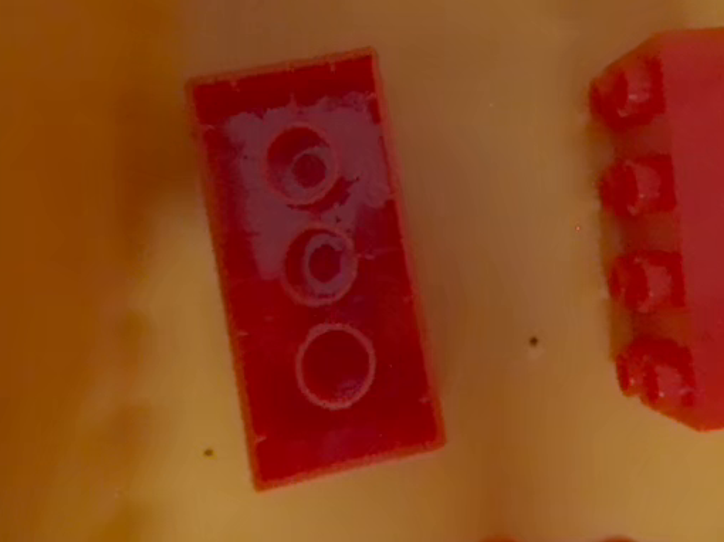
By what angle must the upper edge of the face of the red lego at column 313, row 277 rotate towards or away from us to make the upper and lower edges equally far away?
Turn it away from us by 2°.

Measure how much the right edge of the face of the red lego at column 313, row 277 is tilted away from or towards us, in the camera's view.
Towards by 4°.

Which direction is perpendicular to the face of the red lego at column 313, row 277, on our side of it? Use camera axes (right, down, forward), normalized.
[-0.02, 0.03, -1.00]

